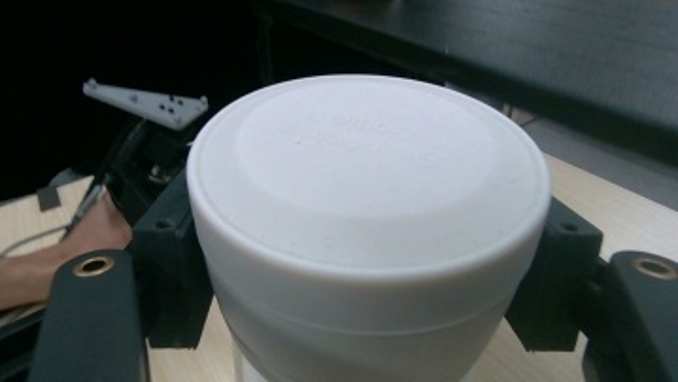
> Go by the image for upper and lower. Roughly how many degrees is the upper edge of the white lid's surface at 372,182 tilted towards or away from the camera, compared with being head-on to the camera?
50 degrees away
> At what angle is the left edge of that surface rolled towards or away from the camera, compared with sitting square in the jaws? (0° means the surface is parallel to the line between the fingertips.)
0 degrees
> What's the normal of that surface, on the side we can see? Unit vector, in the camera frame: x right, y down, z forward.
[0.05, -0.75, -0.66]
